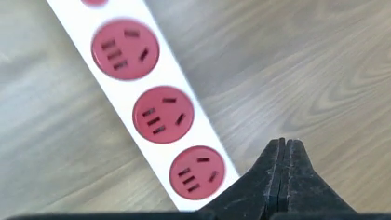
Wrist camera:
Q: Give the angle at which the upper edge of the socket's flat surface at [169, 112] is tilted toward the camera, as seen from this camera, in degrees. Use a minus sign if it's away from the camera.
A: 8
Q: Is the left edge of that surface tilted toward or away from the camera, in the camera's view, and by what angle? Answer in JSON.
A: {"direction": "toward", "degrees": 7}
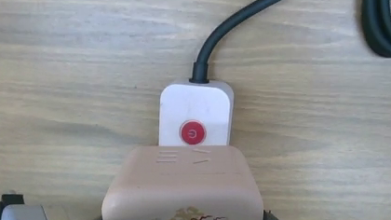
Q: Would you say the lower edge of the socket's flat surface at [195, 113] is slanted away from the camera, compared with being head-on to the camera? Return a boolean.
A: true
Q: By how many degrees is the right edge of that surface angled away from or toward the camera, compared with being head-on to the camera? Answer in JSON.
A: {"direction": "toward", "degrees": 9}
